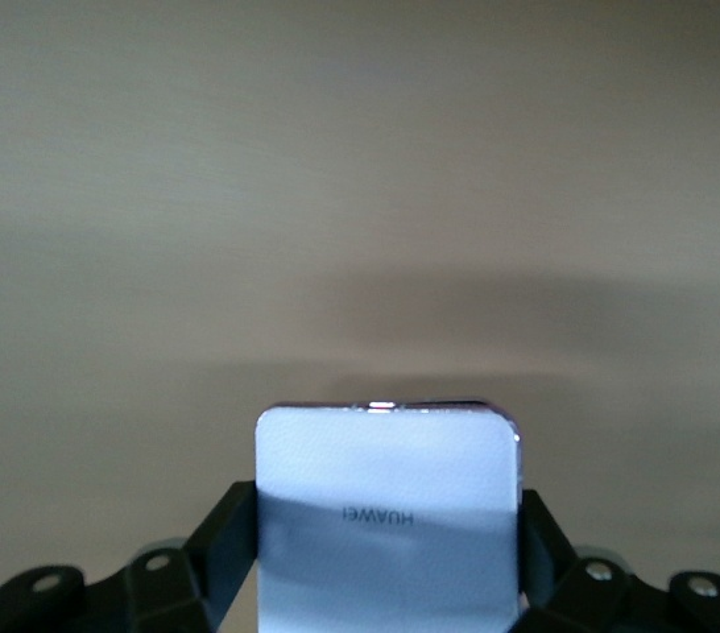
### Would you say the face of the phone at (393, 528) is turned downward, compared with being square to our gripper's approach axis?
Nope.

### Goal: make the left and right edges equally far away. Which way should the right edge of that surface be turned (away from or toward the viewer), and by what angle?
Turn it away from the viewer by 13°.

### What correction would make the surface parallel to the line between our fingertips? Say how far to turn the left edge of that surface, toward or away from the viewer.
Turn it toward the viewer by 9°.

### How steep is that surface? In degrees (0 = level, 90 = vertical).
15°.

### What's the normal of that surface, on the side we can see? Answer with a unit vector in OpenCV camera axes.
(-0.27, -0.03, -0.96)

